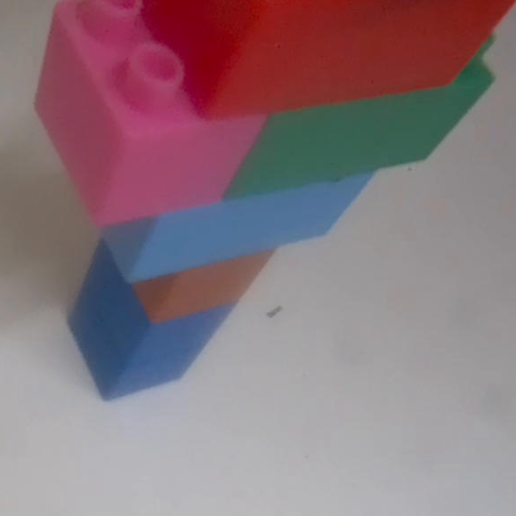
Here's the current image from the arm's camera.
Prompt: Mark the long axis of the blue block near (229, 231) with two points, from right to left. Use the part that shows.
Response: (372, 196) and (106, 261)

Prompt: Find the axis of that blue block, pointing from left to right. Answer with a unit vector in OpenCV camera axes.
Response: [0.77, -0.13, 0.62]

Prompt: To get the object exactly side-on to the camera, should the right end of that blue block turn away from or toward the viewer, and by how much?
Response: turn it toward the viewer by 38 degrees

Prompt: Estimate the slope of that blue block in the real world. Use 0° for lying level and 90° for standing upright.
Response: 4 degrees

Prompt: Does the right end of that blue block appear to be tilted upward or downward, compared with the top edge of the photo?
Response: up

